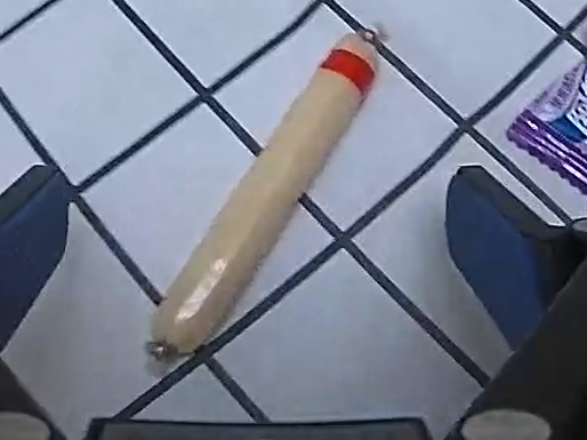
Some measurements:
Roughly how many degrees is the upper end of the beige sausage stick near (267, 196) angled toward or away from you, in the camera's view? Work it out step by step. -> Ends: upper (371, 32); lower (159, 358)
Axis, lower to upper (right, down, forward): (0.51, -0.83, 0.23)
Result: 15 degrees away from me
